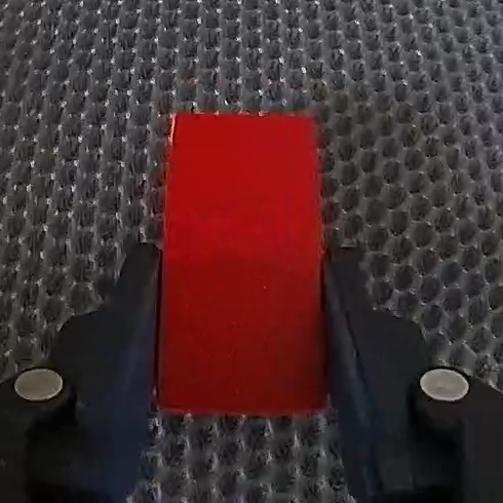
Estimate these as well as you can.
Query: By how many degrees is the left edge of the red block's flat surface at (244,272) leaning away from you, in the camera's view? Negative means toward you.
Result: 1
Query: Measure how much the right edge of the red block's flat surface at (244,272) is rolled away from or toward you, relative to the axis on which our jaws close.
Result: 2° toward
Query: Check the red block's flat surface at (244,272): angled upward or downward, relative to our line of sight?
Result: up
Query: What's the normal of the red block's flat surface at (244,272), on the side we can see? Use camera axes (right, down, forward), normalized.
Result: x=-0.02, y=-0.32, z=-0.95
